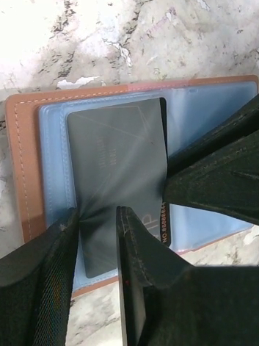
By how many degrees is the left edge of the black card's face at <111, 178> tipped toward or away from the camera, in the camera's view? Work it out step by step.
Normal (right, down, forward): [0.49, 0.22, -0.84]
Result: Toward the camera by 27 deg
